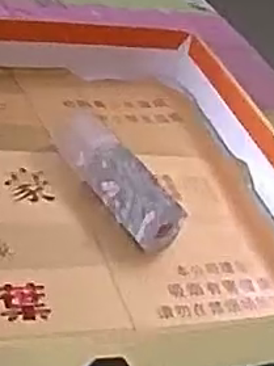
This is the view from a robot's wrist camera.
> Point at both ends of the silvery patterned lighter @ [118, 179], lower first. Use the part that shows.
[172, 242] and [63, 117]
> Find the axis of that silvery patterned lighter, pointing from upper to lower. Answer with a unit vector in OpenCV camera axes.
(0.60, 0.66, -0.45)
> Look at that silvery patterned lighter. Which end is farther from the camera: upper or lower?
The upper end.
